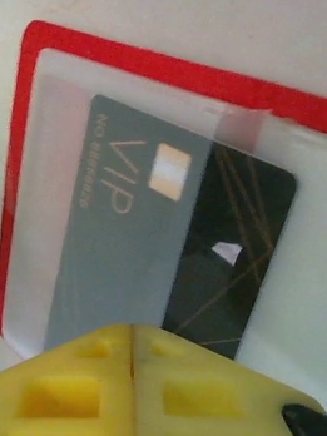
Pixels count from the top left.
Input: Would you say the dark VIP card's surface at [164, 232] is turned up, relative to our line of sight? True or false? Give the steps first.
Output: Normal (right, down, forward): x=-0.58, y=0.20, z=-0.79
Result: false
